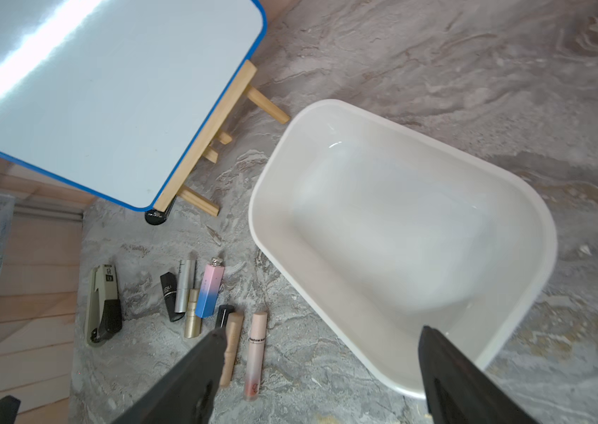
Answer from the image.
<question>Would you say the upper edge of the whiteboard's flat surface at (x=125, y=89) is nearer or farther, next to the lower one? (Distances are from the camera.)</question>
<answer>nearer</answer>
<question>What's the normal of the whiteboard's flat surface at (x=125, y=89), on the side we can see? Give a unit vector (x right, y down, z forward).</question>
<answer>[0.23, 0.55, -0.80]</answer>
